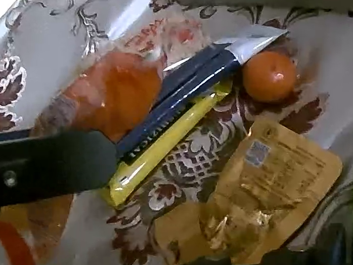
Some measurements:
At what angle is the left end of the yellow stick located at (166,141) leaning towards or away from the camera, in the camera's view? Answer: 11° towards
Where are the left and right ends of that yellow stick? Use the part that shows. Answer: (107,201) and (229,84)
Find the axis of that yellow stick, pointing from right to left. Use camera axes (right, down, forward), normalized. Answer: x=-0.73, y=0.65, z=-0.21
